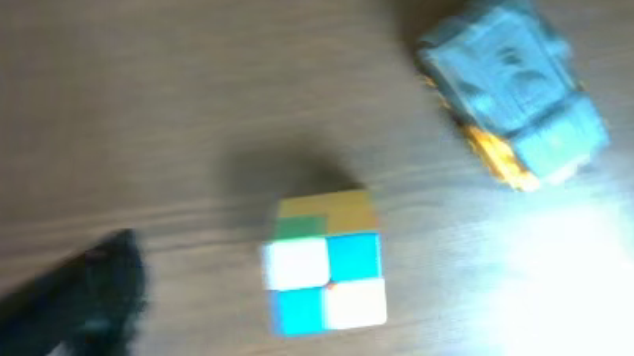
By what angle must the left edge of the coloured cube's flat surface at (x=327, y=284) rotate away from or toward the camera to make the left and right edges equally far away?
0 degrees
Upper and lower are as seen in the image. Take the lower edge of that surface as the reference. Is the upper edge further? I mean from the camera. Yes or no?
no
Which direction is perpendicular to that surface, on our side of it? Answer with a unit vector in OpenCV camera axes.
x=-0.03, y=0.36, z=-0.93
